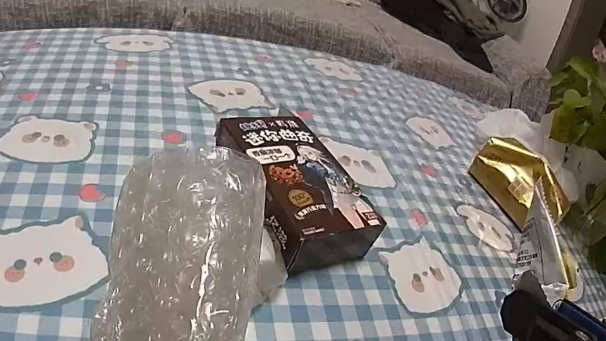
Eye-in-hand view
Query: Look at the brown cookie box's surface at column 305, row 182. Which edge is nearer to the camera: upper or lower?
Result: lower
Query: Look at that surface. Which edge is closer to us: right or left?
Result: left
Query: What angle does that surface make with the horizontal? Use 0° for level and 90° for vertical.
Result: 0 deg
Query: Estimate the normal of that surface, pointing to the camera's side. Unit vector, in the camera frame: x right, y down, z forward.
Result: [0.32, -0.76, -0.56]
